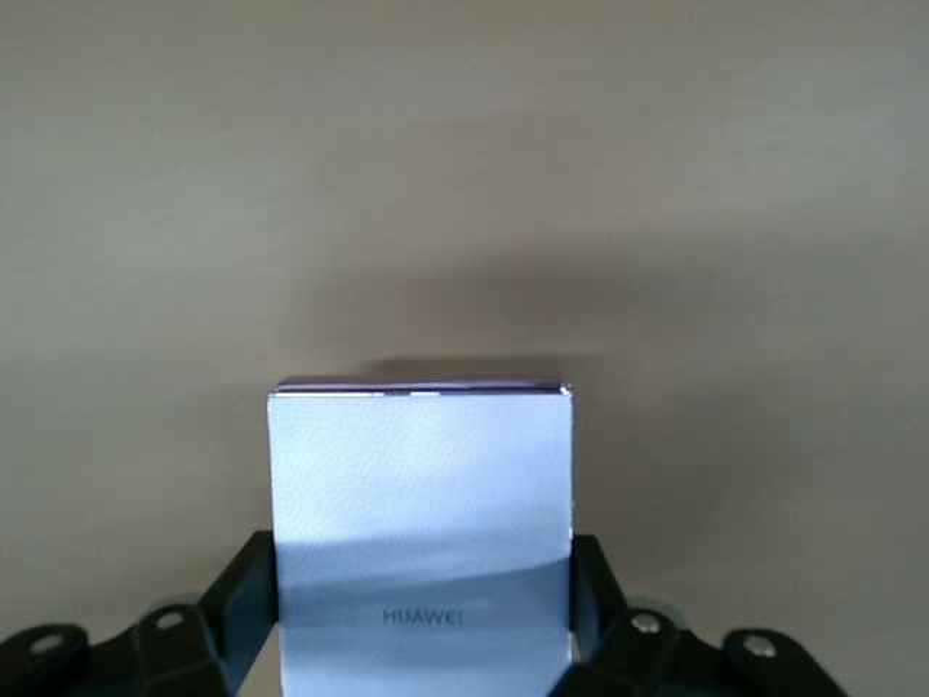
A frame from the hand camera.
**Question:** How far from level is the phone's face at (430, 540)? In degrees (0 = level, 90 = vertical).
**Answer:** 6°.

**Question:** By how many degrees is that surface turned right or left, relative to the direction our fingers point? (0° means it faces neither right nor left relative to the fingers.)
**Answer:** 2° left.

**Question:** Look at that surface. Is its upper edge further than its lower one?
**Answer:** No.

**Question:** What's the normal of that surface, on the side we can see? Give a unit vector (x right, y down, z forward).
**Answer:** x=-0.03, y=0.08, z=-1.00

